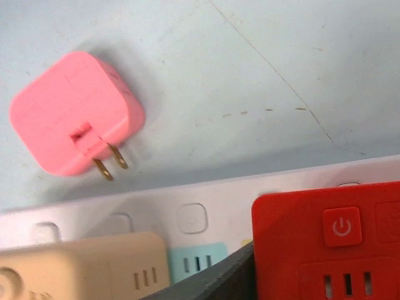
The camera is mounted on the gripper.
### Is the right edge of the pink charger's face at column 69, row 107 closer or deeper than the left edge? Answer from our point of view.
Closer

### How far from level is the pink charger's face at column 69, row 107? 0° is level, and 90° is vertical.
2°

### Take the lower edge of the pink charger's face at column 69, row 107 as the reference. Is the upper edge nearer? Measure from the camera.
No

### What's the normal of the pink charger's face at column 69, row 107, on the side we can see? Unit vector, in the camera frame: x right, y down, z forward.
x=-0.43, y=-0.12, z=-0.89

